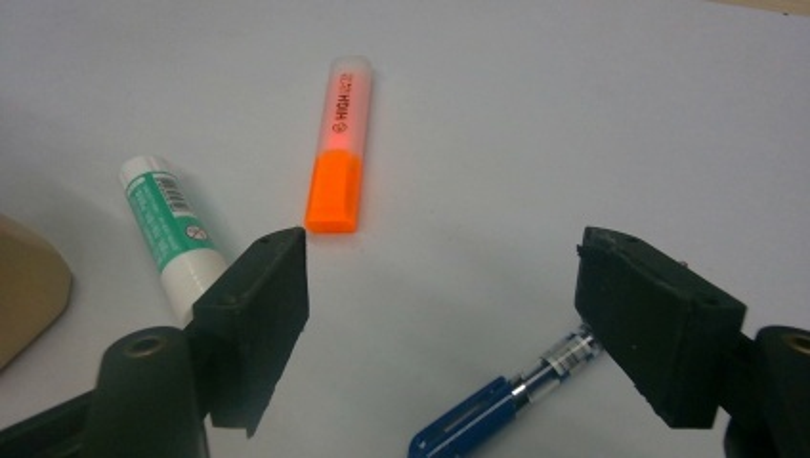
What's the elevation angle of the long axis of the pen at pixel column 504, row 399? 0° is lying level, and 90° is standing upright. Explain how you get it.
Ends: left column 410, row 457; right column 597, row 339
Axis, right to left (right, down, forward): (-0.87, 0.45, -0.19)
Up: (-0.08, -0.53, -0.85)
Result: 0°
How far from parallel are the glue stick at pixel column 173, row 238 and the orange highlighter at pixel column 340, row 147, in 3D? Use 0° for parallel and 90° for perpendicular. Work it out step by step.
Ends: lower column 209, row 313; upper column 135, row 157
Axis, upper to lower (right, down, forward): (0.59, 0.66, -0.47)
Other ends: upper column 354, row 55; lower column 328, row 233
Other axis, lower to upper: (0.03, -0.85, 0.52)
Result: 38°
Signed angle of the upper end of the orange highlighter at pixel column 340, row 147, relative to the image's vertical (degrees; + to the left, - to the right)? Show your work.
Ends: upper column 354, row 55; lower column 328, row 233
Result: -8
